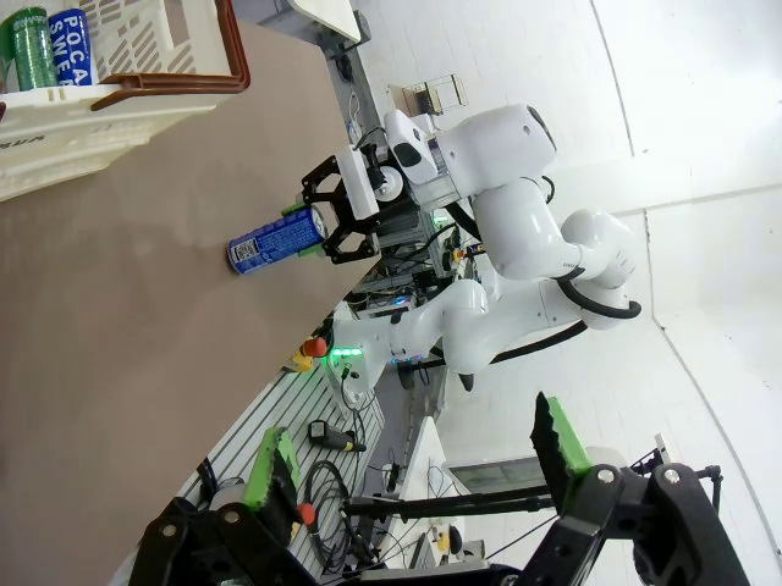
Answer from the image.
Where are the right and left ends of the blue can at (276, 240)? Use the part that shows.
(323, 221) and (229, 261)

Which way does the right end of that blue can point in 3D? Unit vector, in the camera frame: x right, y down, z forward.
[0.93, -0.33, -0.18]

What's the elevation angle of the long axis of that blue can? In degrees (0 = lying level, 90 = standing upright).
78 degrees.

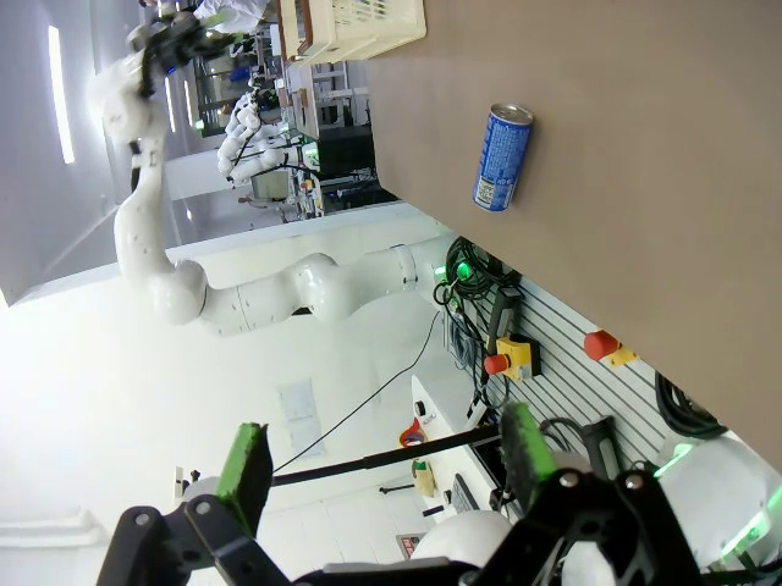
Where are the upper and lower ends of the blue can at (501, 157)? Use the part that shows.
(514, 104) and (487, 210)

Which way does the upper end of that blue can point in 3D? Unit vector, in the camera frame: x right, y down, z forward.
[0.07, -0.66, -0.75]

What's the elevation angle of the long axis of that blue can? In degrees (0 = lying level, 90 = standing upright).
1 degree.

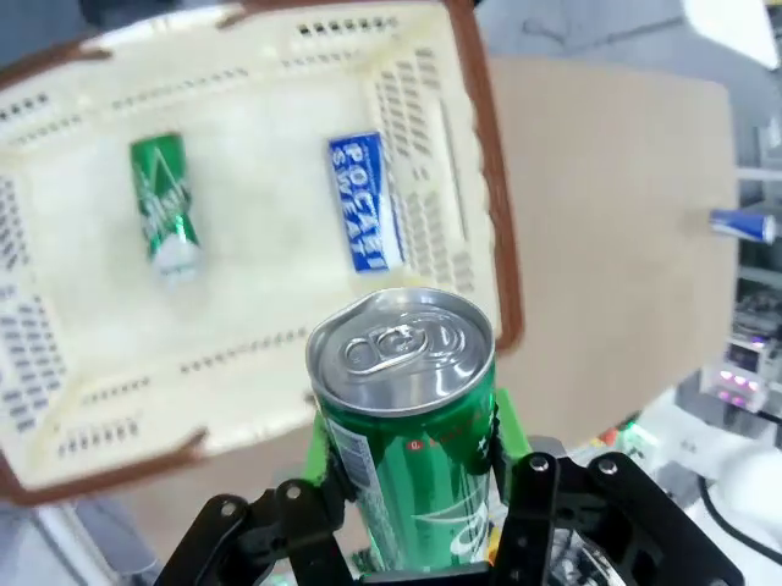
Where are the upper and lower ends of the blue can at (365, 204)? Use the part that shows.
(352, 135) and (379, 272)

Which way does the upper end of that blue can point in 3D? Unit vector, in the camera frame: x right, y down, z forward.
[-0.19, -0.95, -0.25]

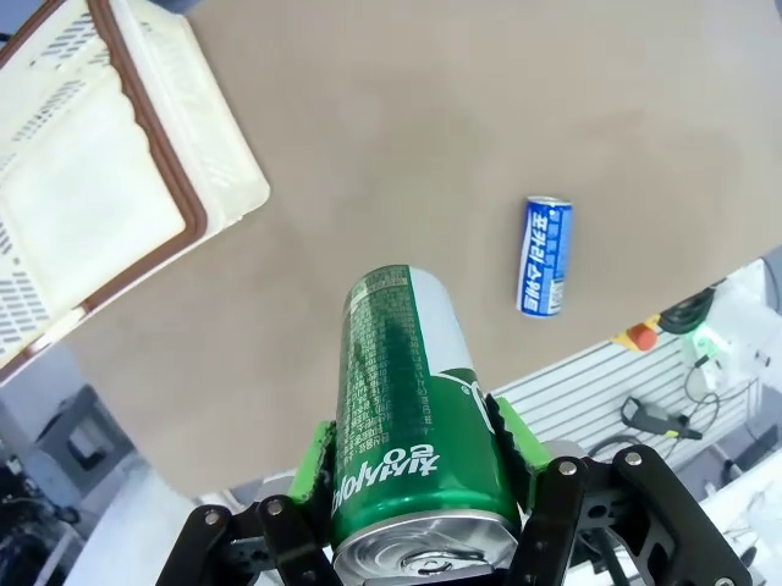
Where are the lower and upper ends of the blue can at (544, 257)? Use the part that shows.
(536, 317) and (550, 197)

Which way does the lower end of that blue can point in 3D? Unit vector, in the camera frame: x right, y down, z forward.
[-0.01, 0.94, 0.34]

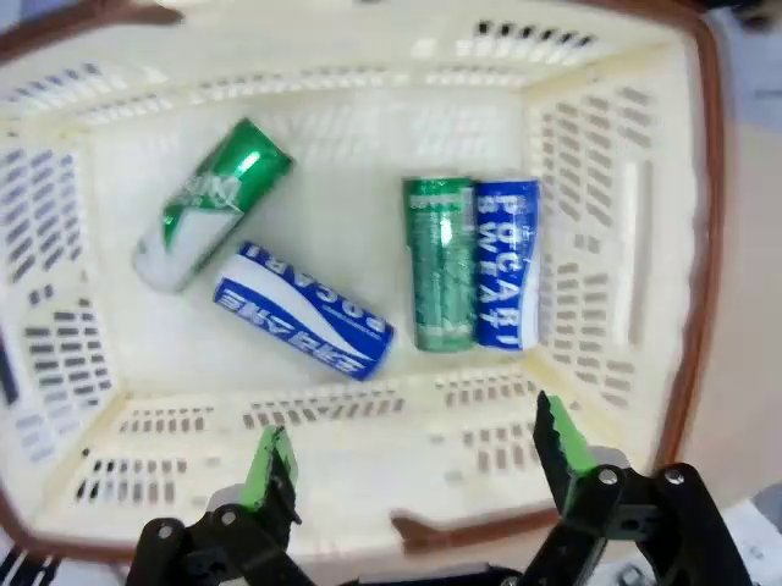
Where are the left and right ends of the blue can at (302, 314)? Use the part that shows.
(224, 267) and (382, 360)

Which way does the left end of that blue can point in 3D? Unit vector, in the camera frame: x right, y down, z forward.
[-0.82, -0.51, -0.27]

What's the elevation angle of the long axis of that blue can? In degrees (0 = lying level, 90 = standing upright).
1 degree.

